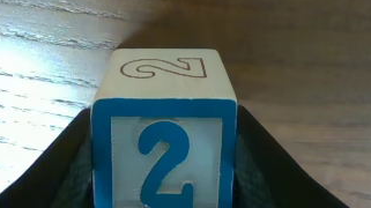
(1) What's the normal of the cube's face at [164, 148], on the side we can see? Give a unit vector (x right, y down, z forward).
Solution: (0.10, 0.37, -0.92)
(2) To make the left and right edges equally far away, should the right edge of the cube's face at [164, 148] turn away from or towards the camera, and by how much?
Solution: Turn it towards the camera by 3 degrees.
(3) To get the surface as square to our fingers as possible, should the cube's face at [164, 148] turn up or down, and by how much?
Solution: Turn it down by 19 degrees.
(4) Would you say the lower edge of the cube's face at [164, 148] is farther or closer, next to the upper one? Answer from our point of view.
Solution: Farther.
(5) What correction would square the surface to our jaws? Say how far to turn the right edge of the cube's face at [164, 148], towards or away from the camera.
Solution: Turn it towards the camera by 2 degrees.
